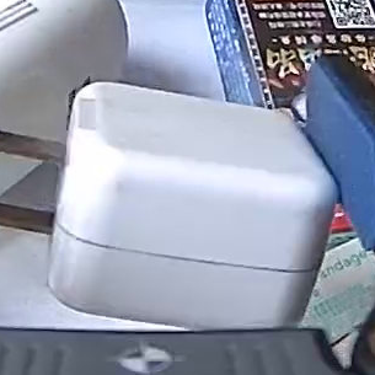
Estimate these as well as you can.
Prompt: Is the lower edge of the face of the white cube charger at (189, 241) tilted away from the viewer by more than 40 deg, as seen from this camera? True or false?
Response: False.

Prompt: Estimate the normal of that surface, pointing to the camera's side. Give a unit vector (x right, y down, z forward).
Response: [-0.02, 0.43, -0.90]

